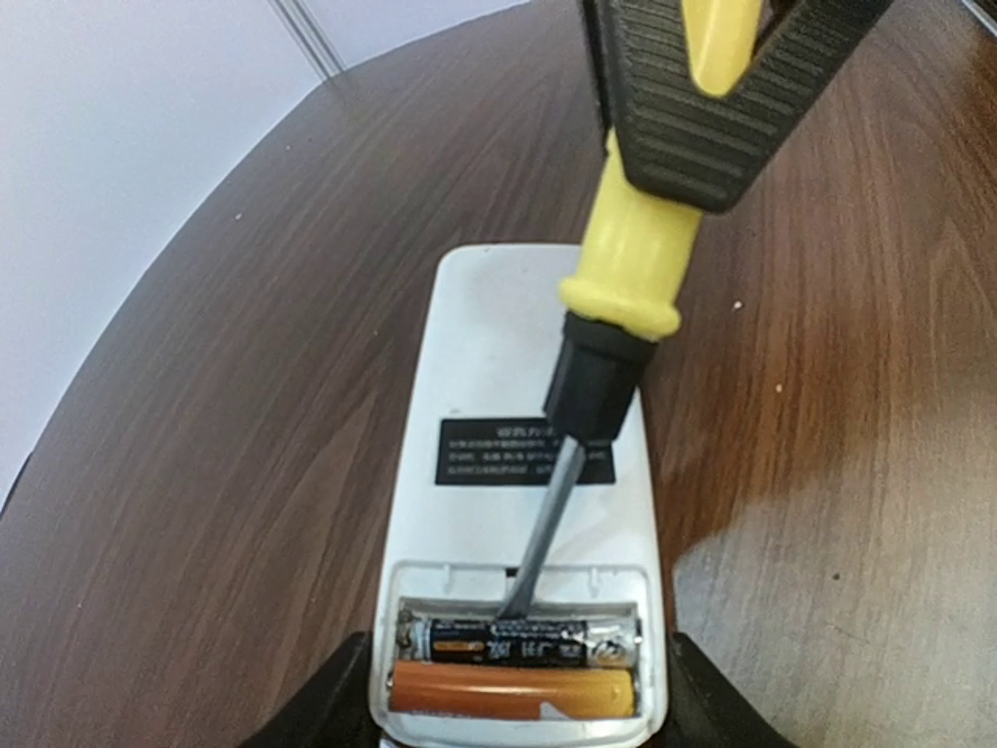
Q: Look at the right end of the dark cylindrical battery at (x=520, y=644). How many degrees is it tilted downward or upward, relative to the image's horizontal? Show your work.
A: Ends: right (x=639, y=645); left (x=401, y=635)
Result: 2° down
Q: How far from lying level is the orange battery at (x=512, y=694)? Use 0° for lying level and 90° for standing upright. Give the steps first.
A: Ends: right (x=634, y=693); left (x=391, y=684)
Axis, left to right (right, down, forward): x=1.00, y=0.06, z=-0.01
Up: x=-0.41, y=-0.57, z=-0.71
Result: 26°
